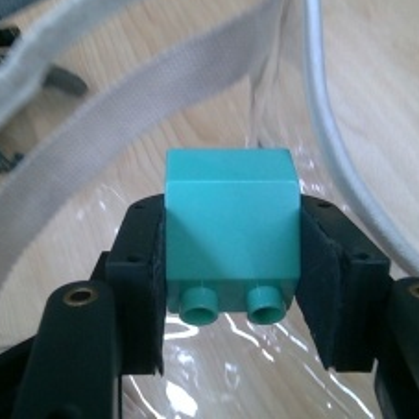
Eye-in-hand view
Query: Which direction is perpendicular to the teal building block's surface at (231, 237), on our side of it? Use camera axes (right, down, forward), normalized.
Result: (0.04, -0.02, -1.00)
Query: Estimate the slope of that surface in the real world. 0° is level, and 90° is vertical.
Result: 18 degrees.
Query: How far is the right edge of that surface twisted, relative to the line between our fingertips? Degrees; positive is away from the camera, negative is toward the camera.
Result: 0
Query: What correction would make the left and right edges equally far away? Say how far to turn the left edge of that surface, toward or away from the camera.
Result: Turn it 6 degrees away from the camera.
